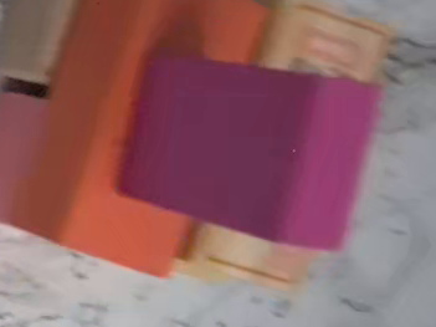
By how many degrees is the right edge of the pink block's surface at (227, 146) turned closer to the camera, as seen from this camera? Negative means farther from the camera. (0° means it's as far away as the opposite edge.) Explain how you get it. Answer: Normal (right, down, forward): x=-0.62, y=-0.10, z=-0.78
Result: 38
